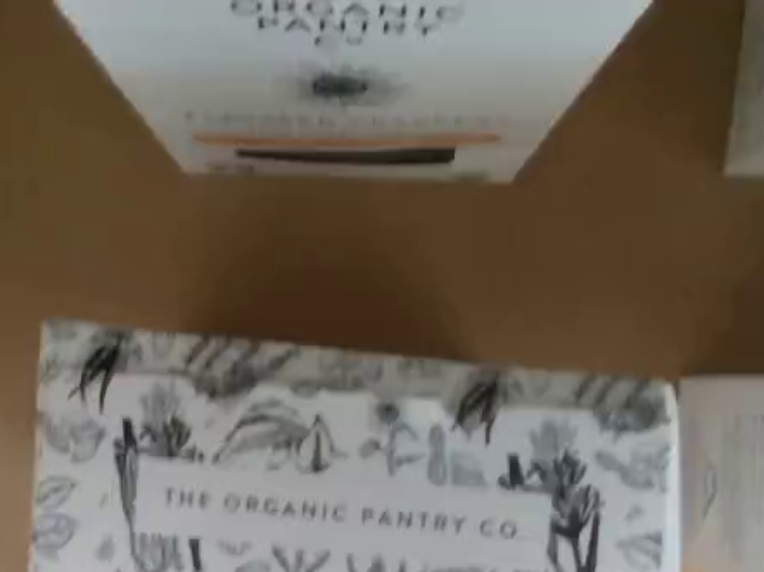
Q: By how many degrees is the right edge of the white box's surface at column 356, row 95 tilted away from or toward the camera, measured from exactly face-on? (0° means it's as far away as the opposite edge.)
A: Toward by 3°.
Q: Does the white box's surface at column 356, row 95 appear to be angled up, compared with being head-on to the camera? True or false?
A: False.
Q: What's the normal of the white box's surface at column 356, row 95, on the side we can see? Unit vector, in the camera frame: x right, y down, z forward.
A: (-0.02, 0.99, -0.13)
